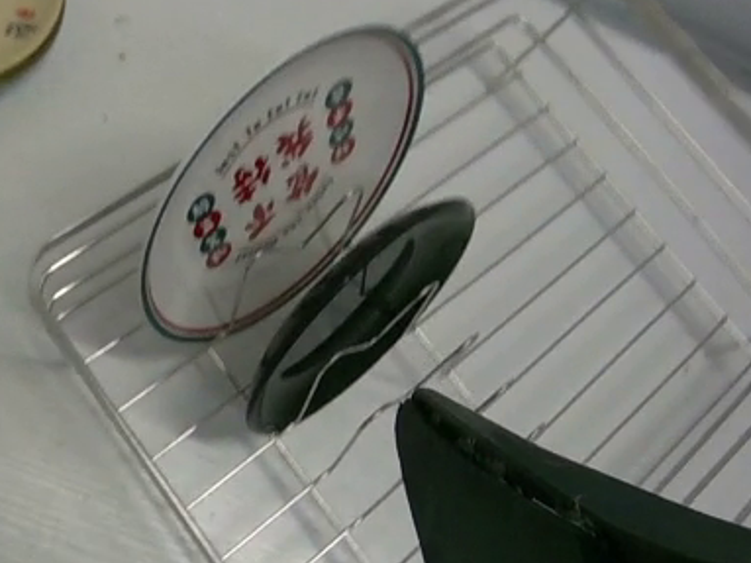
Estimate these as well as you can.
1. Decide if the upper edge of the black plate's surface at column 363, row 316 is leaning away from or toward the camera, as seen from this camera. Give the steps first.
Normal (right, down, forward): x=0.64, y=0.60, z=-0.48
Result: Toward the camera.
